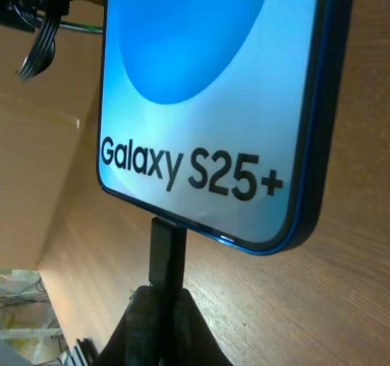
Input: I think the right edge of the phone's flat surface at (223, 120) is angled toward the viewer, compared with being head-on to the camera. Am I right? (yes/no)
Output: Yes.
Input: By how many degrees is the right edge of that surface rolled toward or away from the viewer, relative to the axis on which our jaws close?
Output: 48° toward the viewer.
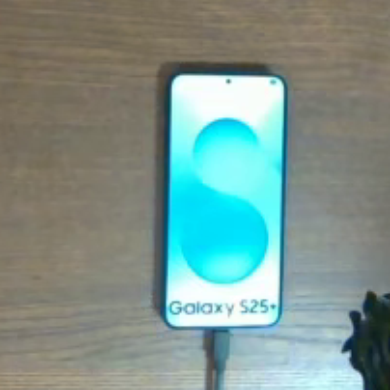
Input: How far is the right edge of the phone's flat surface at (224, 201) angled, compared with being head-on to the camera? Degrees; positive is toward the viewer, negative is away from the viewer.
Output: -17
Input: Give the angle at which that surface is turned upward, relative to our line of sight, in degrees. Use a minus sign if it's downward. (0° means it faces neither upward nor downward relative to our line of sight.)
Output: -10
